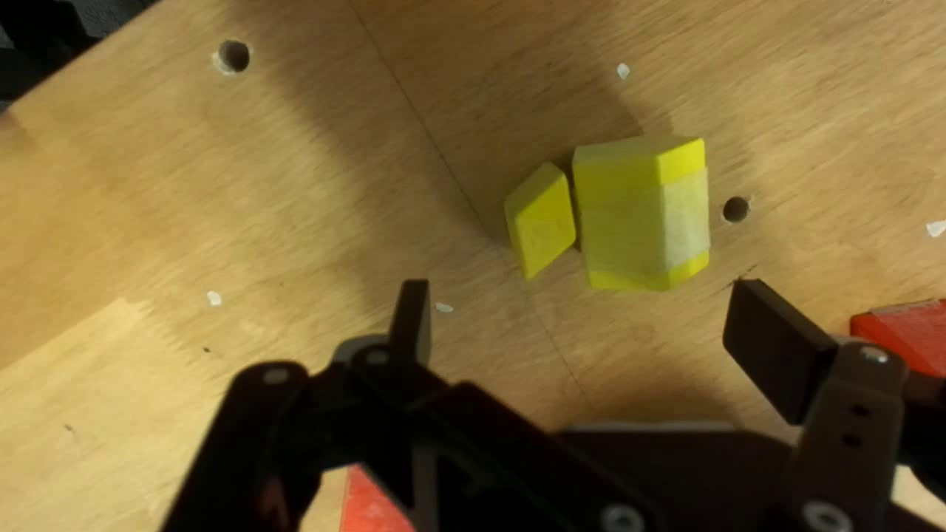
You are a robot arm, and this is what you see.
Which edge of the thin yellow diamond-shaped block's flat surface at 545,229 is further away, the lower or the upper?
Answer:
Lower
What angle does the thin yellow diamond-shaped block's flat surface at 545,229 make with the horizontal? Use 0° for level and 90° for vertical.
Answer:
23 degrees
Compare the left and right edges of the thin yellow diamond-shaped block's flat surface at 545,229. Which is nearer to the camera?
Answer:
Left
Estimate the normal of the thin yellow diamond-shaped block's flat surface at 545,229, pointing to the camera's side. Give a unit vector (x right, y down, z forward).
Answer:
x=0.41, y=0.35, z=-0.84
